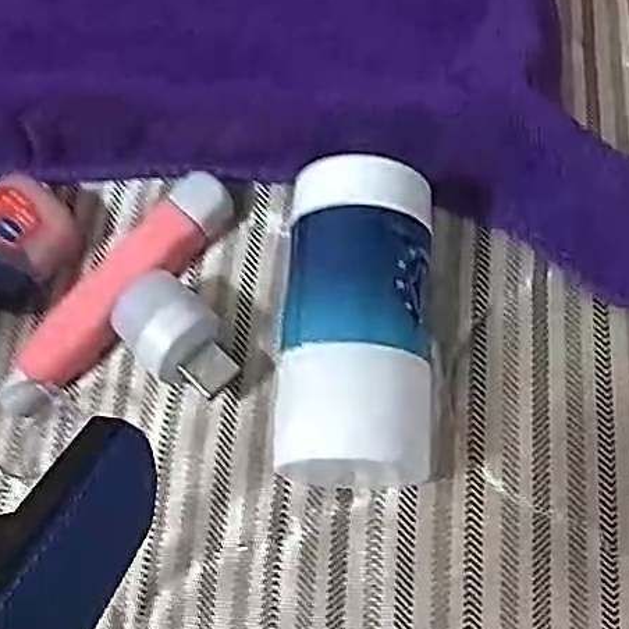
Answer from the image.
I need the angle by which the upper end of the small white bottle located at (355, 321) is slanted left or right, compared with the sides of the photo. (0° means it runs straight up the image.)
1 degree right.

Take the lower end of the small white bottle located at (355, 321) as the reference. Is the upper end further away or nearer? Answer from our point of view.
Further away.

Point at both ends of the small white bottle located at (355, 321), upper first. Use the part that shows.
(361, 155) and (353, 488)

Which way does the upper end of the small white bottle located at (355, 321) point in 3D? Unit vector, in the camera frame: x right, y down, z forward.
x=0.05, y=-0.93, z=0.36

